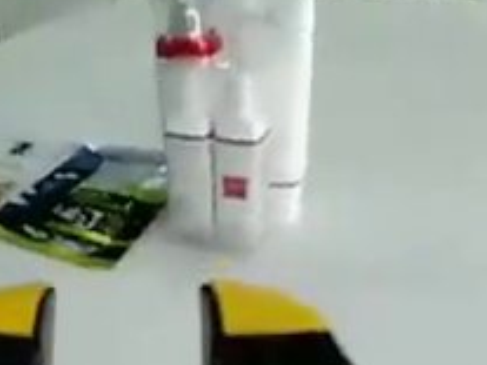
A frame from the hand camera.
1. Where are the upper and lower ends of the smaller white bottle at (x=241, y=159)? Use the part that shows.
(x=239, y=69) and (x=239, y=248)
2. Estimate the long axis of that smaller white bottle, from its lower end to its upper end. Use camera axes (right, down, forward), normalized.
x=0.00, y=-0.88, z=-0.47
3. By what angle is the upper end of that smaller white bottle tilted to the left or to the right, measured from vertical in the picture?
0 deg.
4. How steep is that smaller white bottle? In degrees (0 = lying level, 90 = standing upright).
87 deg.
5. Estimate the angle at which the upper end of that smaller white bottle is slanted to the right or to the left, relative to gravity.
0 deg.
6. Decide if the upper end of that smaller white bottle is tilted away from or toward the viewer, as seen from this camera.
Toward.
